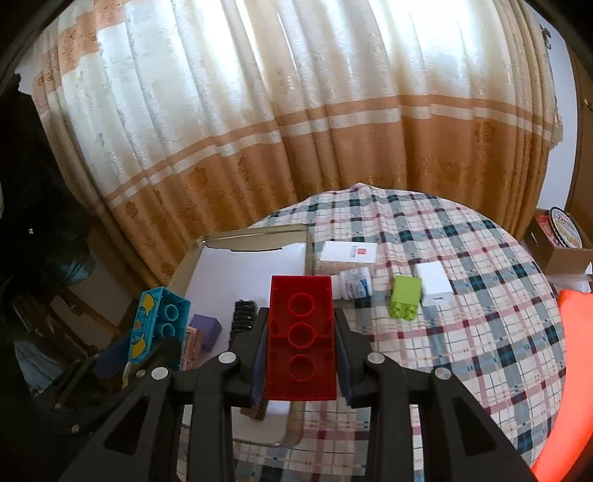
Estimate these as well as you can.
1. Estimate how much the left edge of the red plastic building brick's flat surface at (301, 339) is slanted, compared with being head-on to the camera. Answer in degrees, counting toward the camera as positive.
-1
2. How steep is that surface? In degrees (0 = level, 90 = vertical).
23°
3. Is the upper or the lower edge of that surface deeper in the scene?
The upper edge
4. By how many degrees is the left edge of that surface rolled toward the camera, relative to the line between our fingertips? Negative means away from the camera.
-2
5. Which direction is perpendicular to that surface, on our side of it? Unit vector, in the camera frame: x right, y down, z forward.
x=-0.04, y=-0.55, z=-0.84
